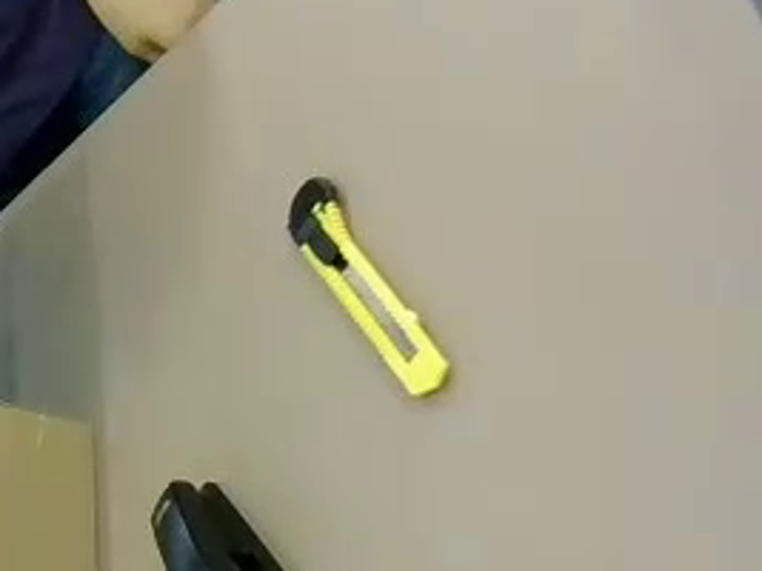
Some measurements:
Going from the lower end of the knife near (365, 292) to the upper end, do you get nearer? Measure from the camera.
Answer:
No.
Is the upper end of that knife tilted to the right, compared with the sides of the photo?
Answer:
No.
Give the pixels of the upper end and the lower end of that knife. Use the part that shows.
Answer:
(291, 193) and (436, 393)
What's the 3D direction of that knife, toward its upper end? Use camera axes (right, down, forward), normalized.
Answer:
(-0.49, -0.64, 0.60)
